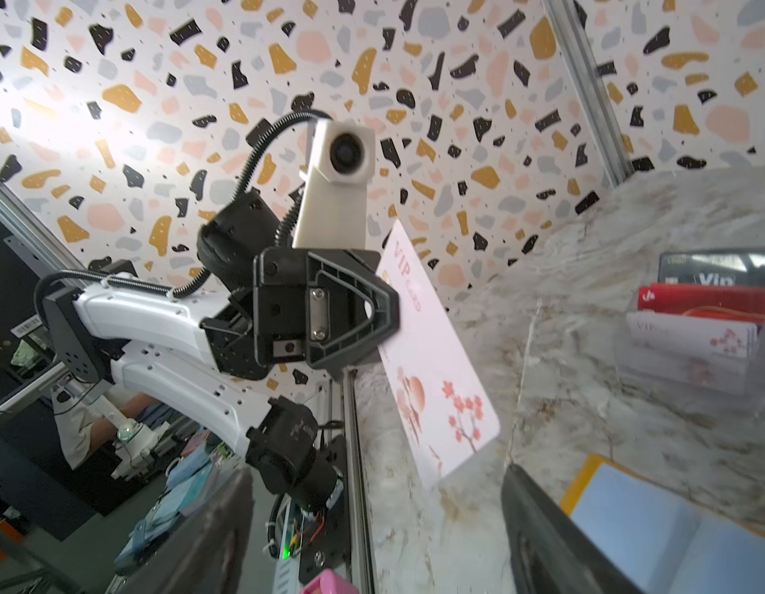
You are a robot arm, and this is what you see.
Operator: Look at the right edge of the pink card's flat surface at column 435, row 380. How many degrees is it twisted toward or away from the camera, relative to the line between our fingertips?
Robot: 66° toward
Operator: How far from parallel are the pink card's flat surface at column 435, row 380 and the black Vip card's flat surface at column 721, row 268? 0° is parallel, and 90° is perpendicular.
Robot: 10°
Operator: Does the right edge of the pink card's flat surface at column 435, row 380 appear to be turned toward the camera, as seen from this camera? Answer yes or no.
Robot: yes
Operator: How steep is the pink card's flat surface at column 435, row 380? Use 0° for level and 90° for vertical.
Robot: 52°
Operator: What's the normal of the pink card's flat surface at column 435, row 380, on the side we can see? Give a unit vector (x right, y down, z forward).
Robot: x=-0.90, y=0.02, z=-0.43
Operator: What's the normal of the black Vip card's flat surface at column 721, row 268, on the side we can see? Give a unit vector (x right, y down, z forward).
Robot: x=-0.89, y=-0.16, z=-0.43
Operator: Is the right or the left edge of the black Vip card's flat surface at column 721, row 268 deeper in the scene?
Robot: left
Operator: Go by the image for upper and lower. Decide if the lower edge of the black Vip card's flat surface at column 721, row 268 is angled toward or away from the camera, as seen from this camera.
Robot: toward
